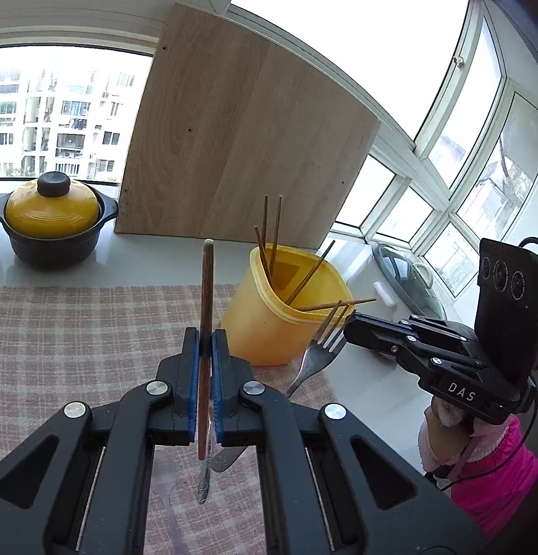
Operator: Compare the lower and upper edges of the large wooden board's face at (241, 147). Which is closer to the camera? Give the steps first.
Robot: Normal (right, down, forward): (0.50, 0.66, -0.57)
Result: The upper edge.
